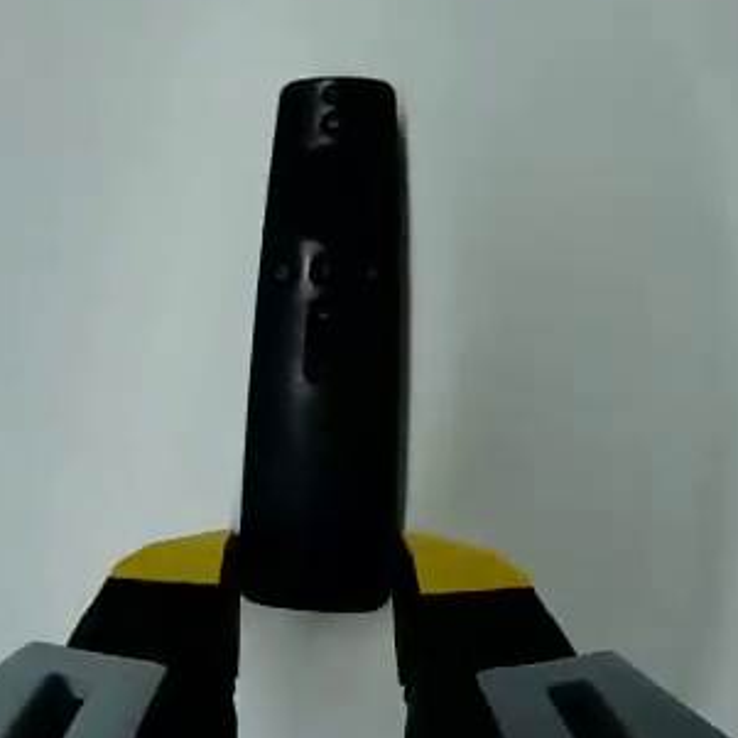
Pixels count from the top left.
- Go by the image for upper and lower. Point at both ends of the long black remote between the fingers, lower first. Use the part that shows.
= (313, 610) and (343, 78)
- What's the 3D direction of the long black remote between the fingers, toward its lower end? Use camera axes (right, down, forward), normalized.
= [-0.04, 0.99, -0.15]
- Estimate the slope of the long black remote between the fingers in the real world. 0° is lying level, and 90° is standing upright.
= 1 deg
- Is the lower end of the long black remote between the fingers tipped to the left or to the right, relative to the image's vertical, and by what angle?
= 3 deg left
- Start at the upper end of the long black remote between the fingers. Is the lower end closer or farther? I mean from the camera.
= closer
